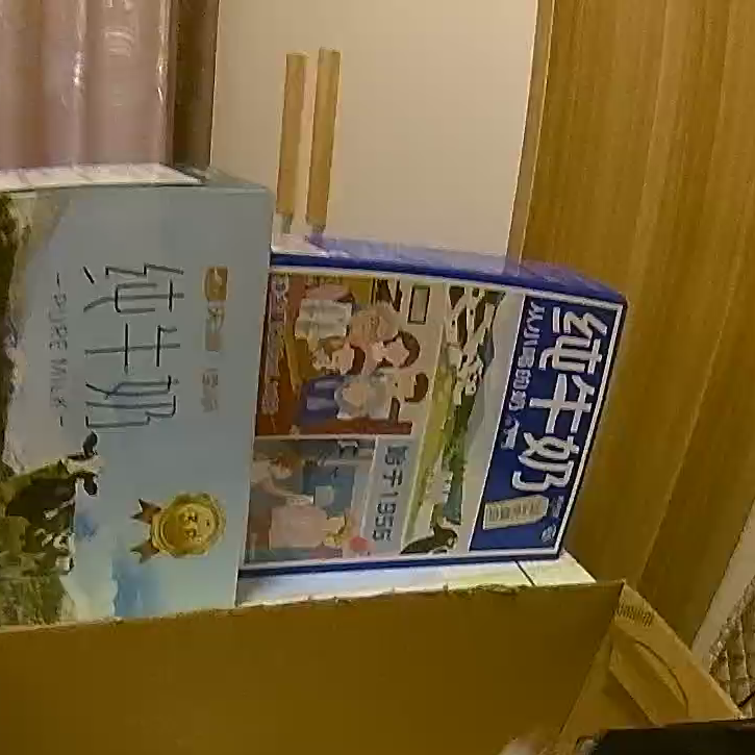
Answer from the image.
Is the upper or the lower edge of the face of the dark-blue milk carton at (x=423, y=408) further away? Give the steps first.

Normal (right, down, forward): (0.37, 0.33, -0.87)
Result: The lower edge

